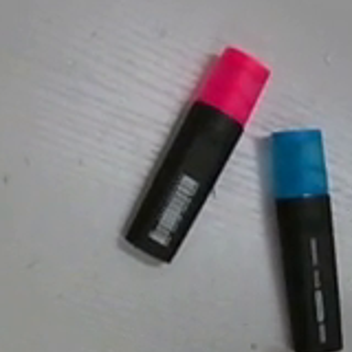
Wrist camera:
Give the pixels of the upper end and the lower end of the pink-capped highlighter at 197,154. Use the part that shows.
250,56 and 144,253
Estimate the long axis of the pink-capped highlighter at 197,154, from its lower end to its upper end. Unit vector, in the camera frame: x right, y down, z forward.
x=0.47, y=-0.86, z=0.22
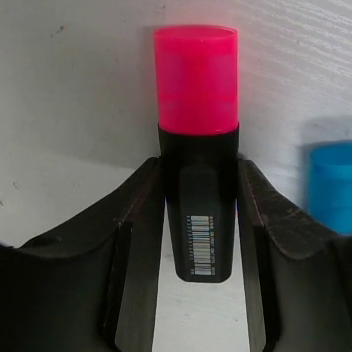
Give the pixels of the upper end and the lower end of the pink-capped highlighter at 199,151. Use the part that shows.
191,25 and 207,282
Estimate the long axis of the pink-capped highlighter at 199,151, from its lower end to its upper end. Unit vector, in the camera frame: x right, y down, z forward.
x=-0.08, y=-0.84, z=-0.54
